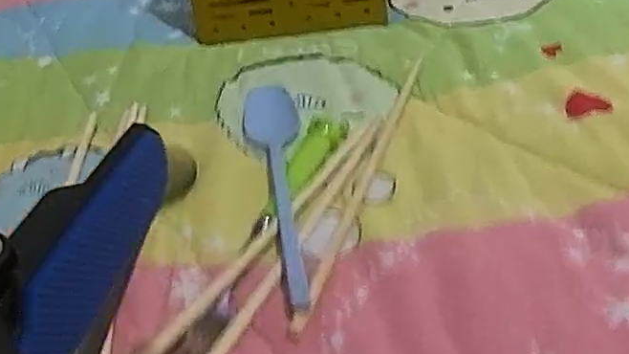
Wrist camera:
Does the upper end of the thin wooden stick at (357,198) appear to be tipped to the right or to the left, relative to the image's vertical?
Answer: Right.
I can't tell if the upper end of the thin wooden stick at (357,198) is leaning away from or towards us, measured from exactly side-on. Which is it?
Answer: Away.
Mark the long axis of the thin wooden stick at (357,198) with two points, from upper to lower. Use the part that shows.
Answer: (420,56) and (291,337)
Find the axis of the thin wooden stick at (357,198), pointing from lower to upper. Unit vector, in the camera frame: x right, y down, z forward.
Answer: (0.36, -0.64, 0.68)
